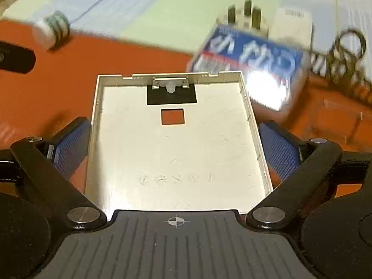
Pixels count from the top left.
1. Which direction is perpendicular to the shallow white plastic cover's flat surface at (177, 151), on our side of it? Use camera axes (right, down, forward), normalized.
x=0.02, y=-0.55, z=-0.83
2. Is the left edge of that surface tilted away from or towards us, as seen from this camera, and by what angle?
0°
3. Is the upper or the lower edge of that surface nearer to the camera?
lower
